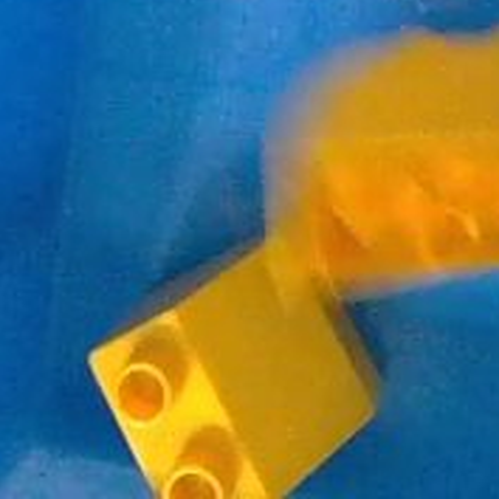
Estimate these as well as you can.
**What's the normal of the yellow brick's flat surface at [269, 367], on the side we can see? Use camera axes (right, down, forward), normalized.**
[0.49, -0.13, -0.86]

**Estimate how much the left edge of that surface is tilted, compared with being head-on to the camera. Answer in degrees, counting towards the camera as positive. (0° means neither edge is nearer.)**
31

